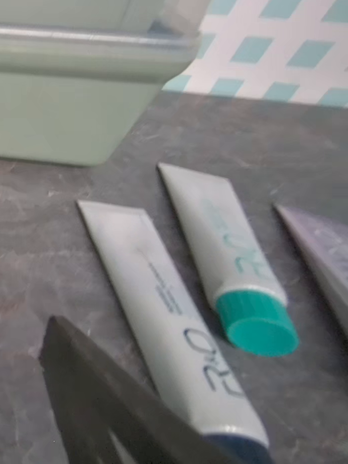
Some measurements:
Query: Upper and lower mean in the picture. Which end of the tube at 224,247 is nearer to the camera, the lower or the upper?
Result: lower
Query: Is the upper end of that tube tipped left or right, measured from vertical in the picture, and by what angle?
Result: left by 22°
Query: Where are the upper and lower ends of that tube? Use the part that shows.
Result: 187,157 and 268,356
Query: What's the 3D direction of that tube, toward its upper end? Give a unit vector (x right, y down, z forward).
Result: (-0.11, -0.66, 0.75)
